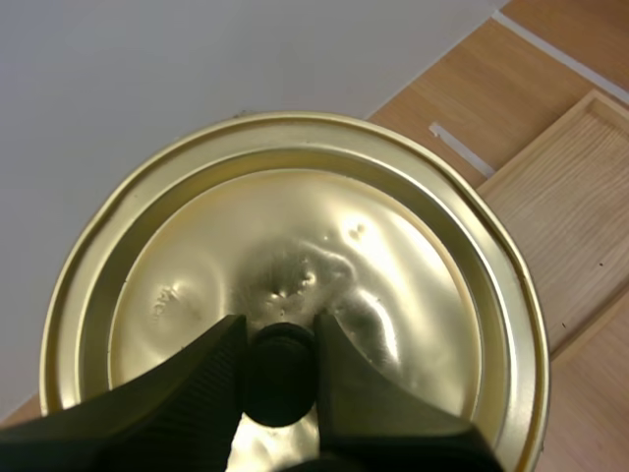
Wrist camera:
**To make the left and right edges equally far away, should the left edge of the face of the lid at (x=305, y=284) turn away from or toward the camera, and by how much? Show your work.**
Normal (right, down, forward): [-0.07, -0.11, -0.99]
Result: Turn it 5° toward the camera

